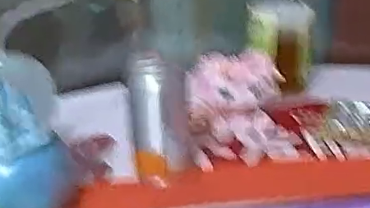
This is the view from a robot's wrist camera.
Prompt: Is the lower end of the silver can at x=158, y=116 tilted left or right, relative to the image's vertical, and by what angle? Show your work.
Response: Ends: lower x=167, y=184; upper x=150, y=48
Result: 7 degrees right

